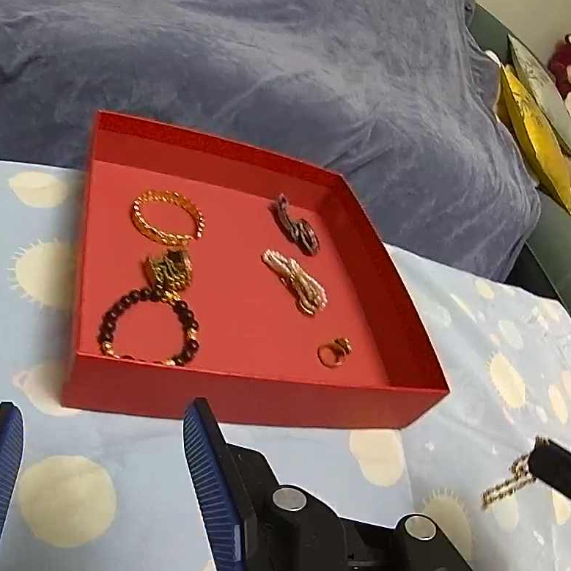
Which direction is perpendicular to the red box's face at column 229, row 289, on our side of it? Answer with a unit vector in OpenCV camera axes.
(0.48, -0.66, -0.59)
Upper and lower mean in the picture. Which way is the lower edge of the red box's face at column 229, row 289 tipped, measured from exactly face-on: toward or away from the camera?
toward
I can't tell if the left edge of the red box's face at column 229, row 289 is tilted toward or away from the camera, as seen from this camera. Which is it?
toward
